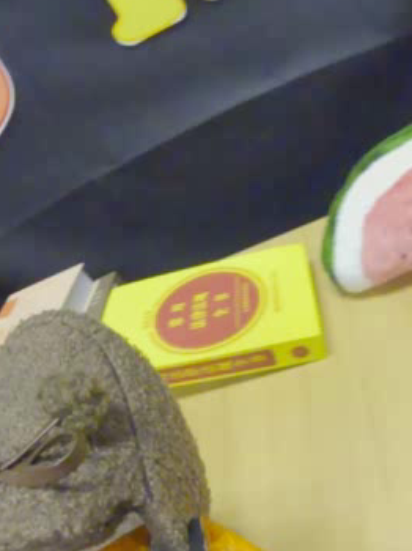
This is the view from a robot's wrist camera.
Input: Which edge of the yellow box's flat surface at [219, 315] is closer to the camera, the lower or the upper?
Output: lower
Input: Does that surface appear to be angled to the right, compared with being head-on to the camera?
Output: no
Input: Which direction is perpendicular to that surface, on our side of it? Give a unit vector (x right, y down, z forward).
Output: (-0.36, -0.72, -0.60)
